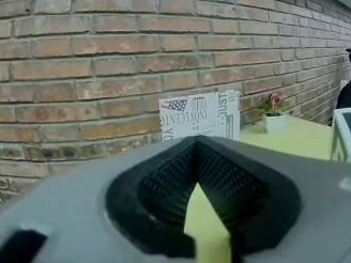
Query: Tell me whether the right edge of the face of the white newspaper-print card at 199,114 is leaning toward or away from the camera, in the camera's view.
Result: Away from the camera
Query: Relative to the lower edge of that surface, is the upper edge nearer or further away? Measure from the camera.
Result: Nearer
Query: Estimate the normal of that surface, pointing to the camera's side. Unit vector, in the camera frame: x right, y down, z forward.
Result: x=0.22, y=0.39, z=-0.89
